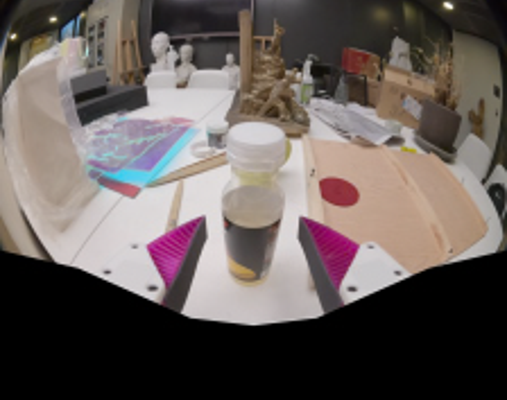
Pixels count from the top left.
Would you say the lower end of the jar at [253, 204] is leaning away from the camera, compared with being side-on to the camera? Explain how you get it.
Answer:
Ends: lower [247, 284]; upper [259, 122]
Axis, upper to lower (right, down, forward): [-0.06, 0.79, 0.61]
Result: yes
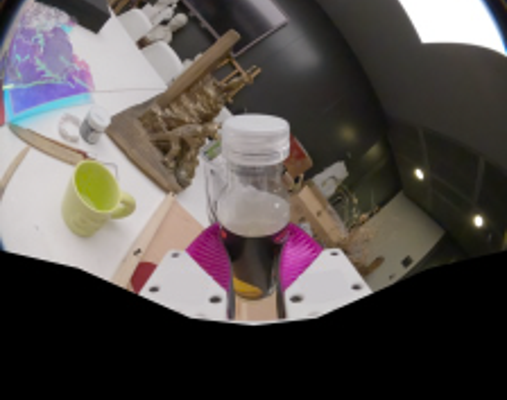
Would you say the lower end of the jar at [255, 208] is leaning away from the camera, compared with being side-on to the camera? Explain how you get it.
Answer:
Ends: lower [254, 299]; upper [255, 114]
Axis, upper to lower (right, down, forward): [0.00, 0.87, 0.50]
Result: yes
